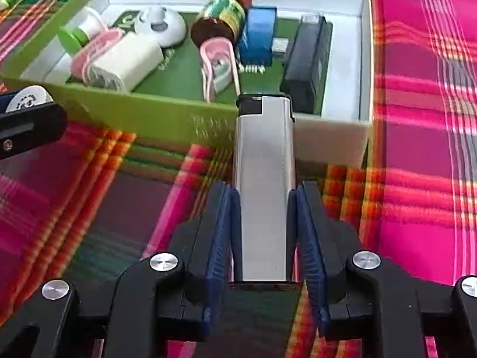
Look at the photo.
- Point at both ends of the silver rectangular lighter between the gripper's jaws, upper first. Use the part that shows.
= 263,94 and 265,282
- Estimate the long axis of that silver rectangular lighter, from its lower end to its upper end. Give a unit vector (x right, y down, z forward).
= (0.02, -0.93, 0.38)
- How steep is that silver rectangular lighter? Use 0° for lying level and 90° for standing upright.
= 10 degrees
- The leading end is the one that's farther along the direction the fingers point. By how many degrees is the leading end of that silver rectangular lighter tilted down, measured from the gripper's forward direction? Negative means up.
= -41
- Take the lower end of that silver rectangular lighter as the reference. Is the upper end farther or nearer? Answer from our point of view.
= Farther
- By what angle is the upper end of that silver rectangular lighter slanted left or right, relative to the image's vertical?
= 1 degree left
